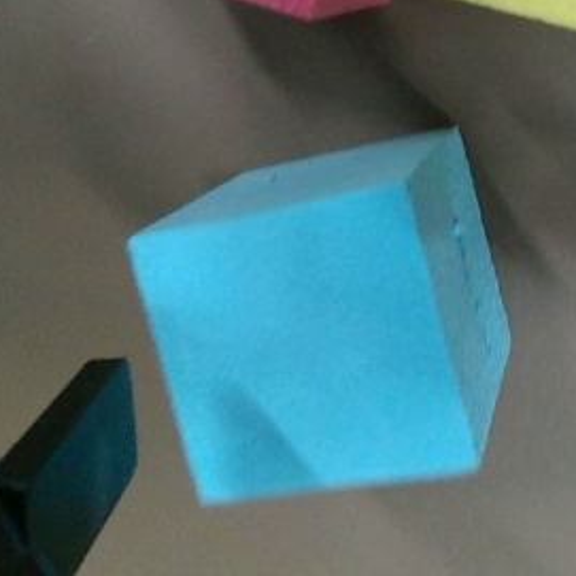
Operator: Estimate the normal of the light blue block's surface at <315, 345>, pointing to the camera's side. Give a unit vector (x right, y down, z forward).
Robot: [-0.33, 0.34, -0.88]
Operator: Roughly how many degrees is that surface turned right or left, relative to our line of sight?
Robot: 19° left
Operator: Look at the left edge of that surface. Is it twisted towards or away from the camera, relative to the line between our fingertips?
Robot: Away
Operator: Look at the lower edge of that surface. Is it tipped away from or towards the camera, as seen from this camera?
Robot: Away
